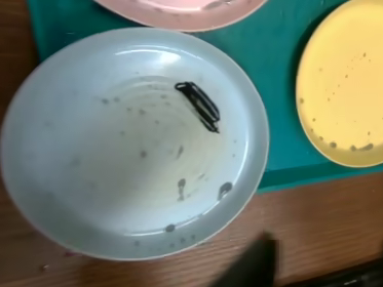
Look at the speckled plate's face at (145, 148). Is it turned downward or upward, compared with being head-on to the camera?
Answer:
Down.
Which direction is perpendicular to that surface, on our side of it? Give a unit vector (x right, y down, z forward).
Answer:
x=0.20, y=0.22, z=-0.96
